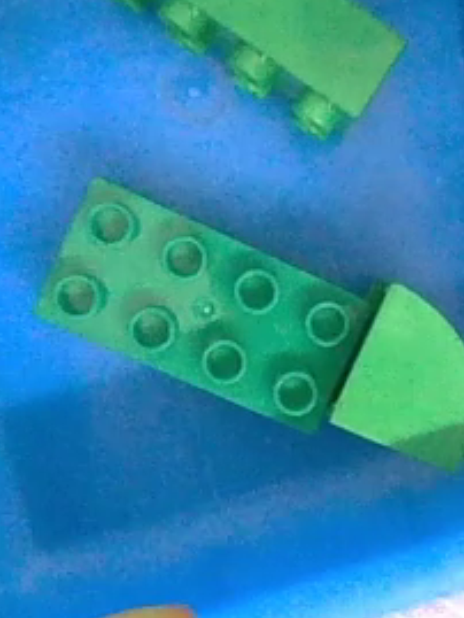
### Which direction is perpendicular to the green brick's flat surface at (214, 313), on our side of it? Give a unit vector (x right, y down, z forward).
[-0.07, 0.03, -1.00]

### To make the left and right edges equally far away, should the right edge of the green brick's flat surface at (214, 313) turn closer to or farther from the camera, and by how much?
Turn it 5° farther from the camera.

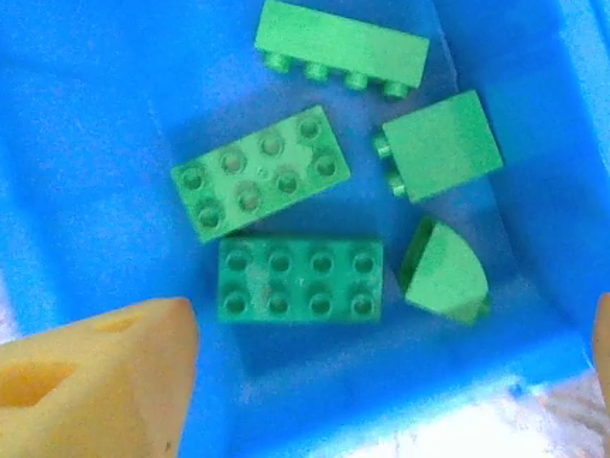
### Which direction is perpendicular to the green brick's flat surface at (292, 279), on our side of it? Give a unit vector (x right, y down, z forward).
[-0.05, 0.10, -0.99]

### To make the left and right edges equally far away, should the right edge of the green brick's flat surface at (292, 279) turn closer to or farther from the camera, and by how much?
Turn it 4° farther from the camera.

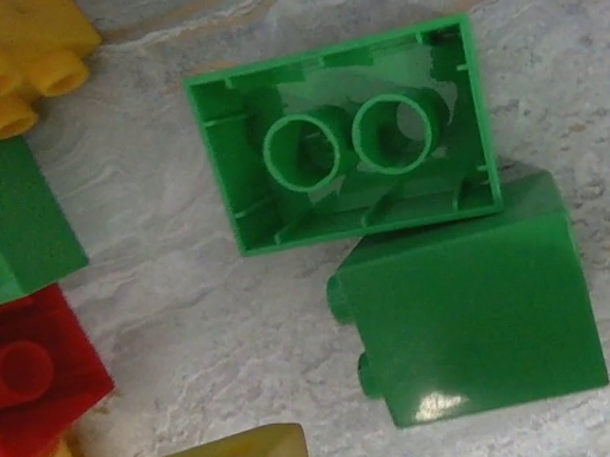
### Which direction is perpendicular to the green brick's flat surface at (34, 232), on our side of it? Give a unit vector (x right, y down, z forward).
[0.88, -0.26, -0.40]

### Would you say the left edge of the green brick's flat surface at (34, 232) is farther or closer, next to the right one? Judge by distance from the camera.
Closer.

